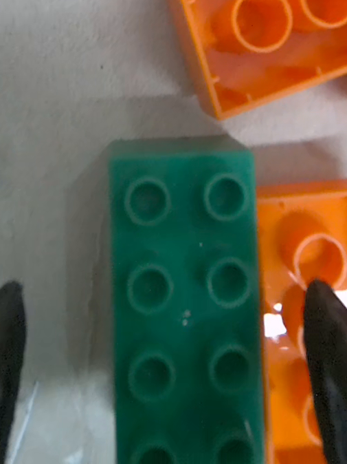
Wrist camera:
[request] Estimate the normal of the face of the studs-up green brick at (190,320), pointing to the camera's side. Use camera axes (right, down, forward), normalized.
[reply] (0.08, 0.28, -0.96)
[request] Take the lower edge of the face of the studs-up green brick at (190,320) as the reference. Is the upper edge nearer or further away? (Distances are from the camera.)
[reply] nearer
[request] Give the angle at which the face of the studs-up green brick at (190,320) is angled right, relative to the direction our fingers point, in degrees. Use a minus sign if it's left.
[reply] 3
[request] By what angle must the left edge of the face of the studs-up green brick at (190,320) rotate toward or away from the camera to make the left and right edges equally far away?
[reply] turn it away from the camera by 7 degrees
